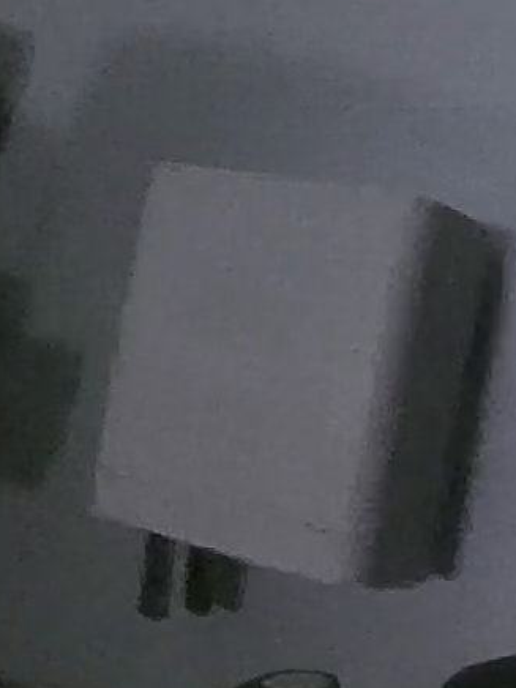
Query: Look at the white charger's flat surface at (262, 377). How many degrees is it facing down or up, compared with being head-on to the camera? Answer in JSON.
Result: {"direction": "up", "degrees": 4}
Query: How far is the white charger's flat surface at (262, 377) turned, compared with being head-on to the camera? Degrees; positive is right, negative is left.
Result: -32
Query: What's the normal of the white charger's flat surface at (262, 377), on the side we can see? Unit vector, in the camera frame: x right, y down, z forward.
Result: [-0.53, -0.09, -0.84]
